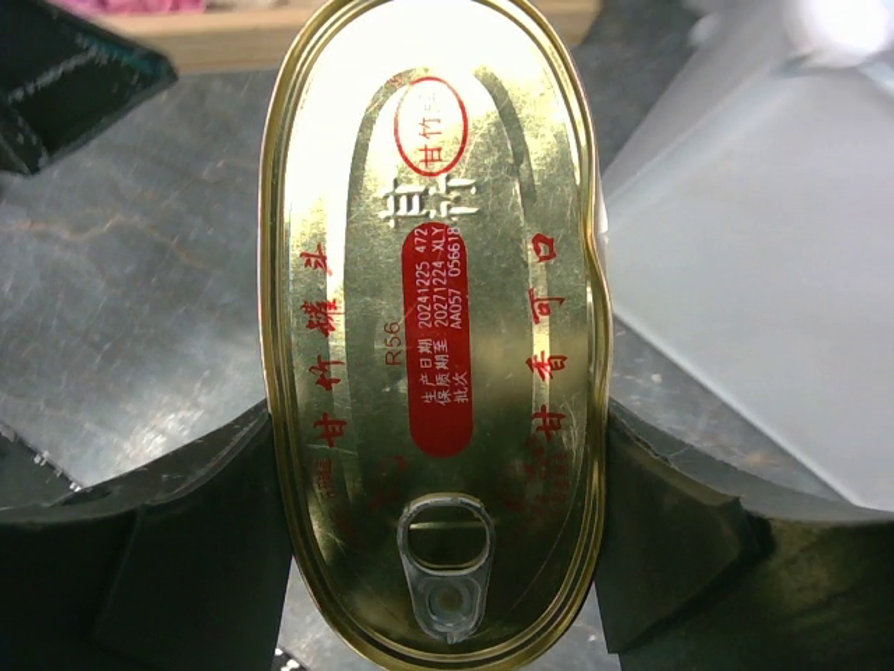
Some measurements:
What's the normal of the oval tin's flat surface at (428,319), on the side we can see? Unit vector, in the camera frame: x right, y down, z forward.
(-0.04, 0.05, -1.00)

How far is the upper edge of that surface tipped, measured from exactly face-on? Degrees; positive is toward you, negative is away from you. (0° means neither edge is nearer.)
1

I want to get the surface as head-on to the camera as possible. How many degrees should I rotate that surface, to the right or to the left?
turn it 4° right

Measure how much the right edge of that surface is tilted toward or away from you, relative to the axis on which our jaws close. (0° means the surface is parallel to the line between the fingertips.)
3° toward

